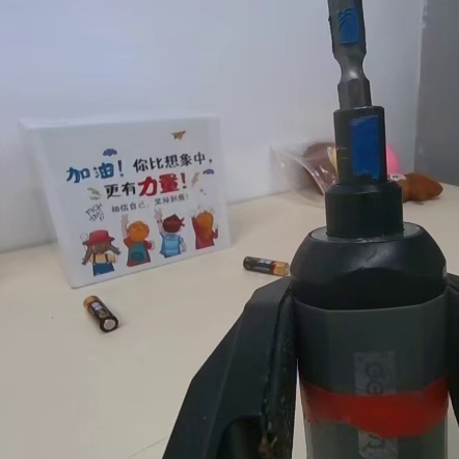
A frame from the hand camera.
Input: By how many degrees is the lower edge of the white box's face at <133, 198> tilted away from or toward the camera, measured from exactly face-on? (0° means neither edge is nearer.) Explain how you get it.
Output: Normal (right, down, forward): [0.46, 0.26, -0.85]
Result: Away from the camera by 12 degrees.
